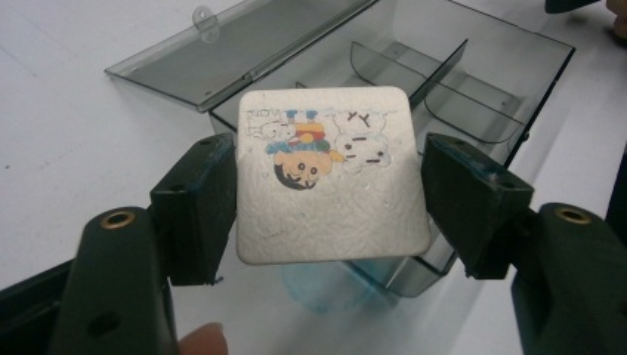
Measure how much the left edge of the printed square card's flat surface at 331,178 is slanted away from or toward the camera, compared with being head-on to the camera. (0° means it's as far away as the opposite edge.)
Toward the camera by 4°
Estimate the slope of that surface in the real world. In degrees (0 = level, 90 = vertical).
14°
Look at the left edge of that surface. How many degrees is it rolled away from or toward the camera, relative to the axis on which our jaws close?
Toward the camera by 1°
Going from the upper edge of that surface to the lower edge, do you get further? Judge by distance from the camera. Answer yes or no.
No
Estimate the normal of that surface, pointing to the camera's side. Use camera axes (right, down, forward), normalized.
(0.01, -0.36, -0.93)
